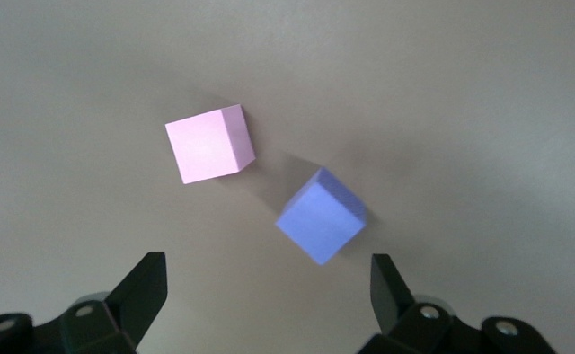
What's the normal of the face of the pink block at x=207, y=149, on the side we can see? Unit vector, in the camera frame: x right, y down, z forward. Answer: (-0.18, 0.28, -0.94)
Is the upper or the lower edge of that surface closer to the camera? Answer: Upper
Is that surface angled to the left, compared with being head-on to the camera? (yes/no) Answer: Yes
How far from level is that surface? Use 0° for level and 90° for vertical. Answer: 1 deg
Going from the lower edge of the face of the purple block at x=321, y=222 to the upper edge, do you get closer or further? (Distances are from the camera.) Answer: Closer
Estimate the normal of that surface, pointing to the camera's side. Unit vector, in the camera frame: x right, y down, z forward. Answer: (-0.18, 0.26, -0.95)
